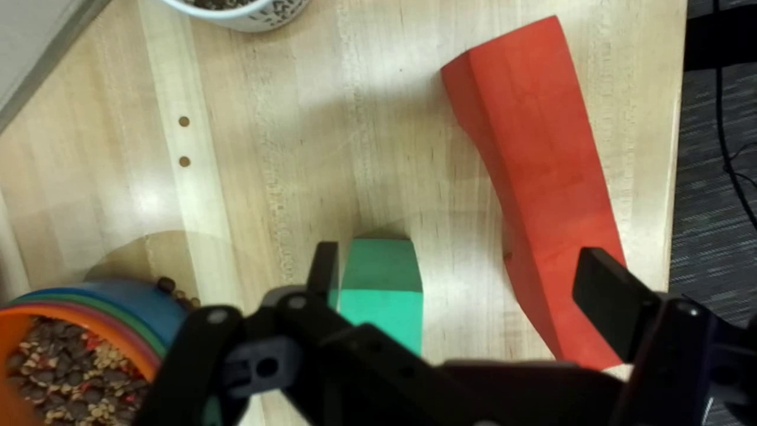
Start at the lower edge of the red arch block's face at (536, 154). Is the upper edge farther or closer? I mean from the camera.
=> Closer.
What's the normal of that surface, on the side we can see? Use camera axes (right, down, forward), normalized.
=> [-0.01, 0.26, -0.97]
